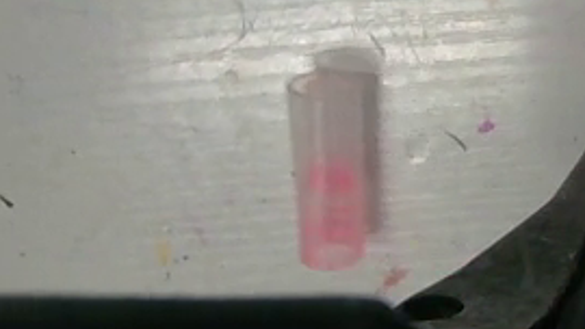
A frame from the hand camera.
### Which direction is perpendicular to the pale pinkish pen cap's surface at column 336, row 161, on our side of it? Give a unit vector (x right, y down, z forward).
(-0.33, 0.46, -0.82)

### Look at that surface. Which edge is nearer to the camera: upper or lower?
upper

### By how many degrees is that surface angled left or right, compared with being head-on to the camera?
19 degrees left

